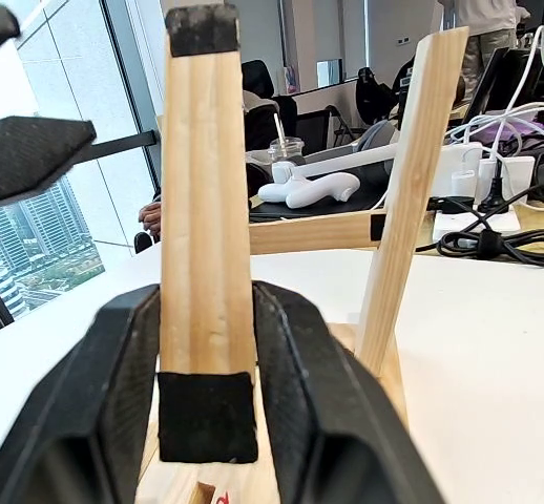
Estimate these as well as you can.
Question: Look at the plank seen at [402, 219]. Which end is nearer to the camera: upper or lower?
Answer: Upper

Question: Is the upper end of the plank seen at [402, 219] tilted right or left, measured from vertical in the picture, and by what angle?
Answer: Right by 13 degrees

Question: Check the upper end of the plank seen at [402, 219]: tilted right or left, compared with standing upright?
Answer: Right

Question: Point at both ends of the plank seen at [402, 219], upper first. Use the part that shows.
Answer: [444, 30] and [365, 372]

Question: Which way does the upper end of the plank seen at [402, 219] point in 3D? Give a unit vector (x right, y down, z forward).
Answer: x=0.08, y=-0.95, z=-0.29

